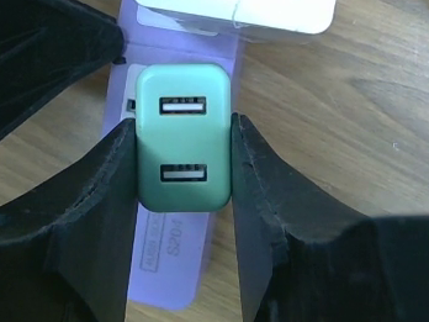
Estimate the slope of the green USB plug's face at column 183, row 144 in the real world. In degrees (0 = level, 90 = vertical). 9°
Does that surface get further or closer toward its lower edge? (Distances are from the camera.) further
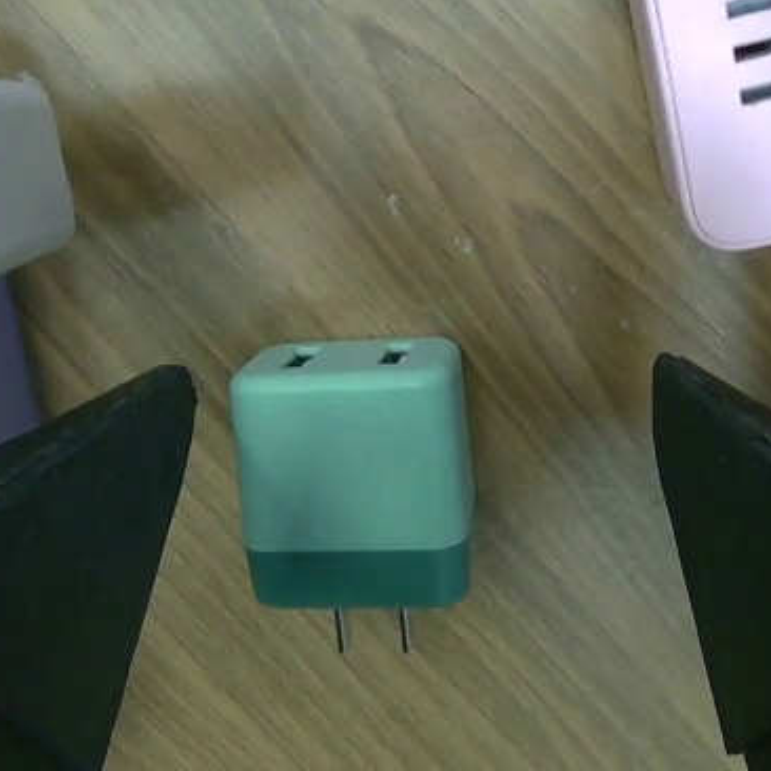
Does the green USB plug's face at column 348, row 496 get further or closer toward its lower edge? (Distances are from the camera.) further
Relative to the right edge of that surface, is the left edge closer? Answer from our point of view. no
